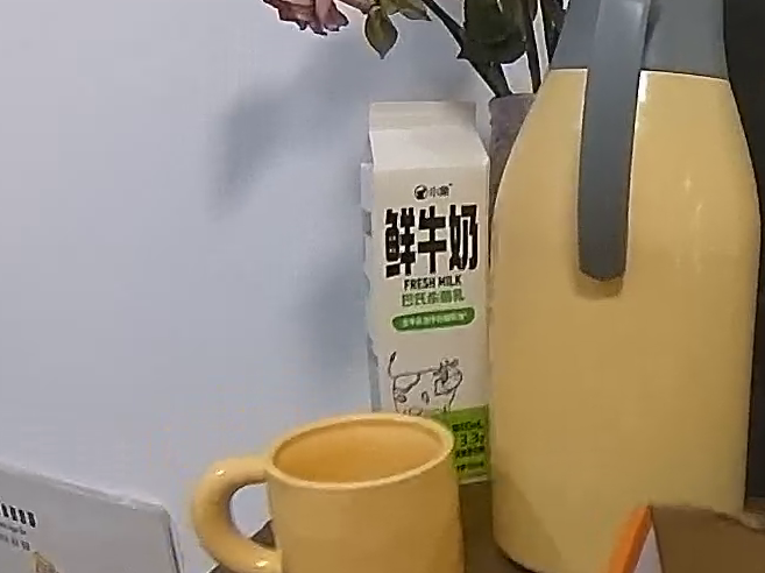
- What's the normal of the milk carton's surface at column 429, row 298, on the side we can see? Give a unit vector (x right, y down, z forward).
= [0.06, 0.15, -0.99]
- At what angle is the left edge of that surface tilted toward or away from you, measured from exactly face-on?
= 7 degrees toward.
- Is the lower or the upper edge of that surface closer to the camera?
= Upper.
